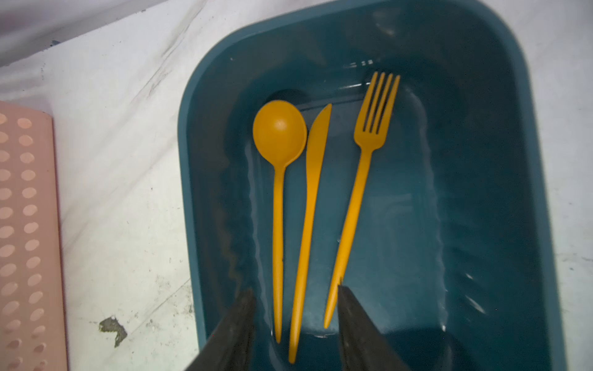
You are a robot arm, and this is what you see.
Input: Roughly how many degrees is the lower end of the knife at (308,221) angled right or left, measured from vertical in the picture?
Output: 7 deg left
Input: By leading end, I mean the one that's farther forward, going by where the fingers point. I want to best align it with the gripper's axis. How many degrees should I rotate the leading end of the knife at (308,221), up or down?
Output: turn it 64 deg down
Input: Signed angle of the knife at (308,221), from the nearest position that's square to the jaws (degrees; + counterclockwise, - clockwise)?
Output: -8
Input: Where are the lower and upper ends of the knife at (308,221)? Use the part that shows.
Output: (292,363) and (321,103)
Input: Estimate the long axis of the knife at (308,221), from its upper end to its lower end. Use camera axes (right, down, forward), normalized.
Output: (-0.12, 0.99, 0.03)
